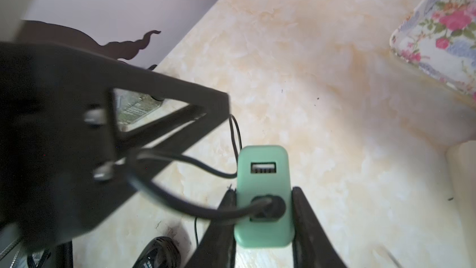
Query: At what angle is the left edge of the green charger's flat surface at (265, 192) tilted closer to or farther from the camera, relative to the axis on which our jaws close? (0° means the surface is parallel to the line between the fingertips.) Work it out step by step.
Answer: Normal (right, down, forward): x=-0.13, y=-0.43, z=-0.89
Line between the fingertips: x=0.99, y=0.02, z=-0.14
Result: 1° farther
